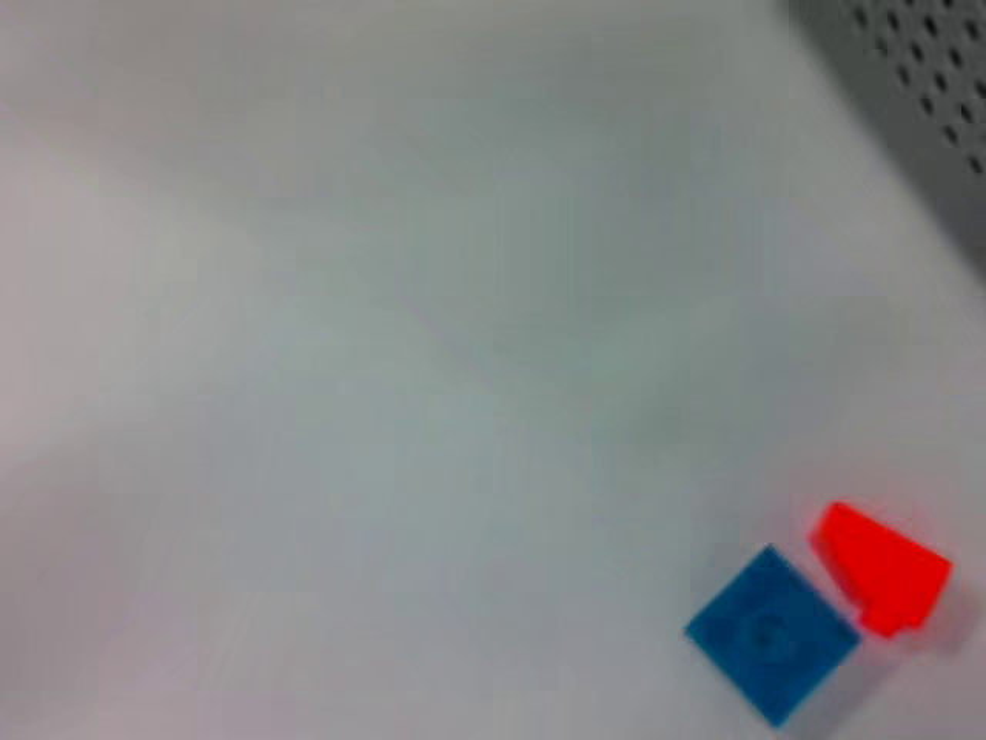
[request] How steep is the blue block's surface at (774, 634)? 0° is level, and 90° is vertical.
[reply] 0°
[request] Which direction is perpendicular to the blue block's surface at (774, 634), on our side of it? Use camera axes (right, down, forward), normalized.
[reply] (-0.11, -0.31, -0.95)
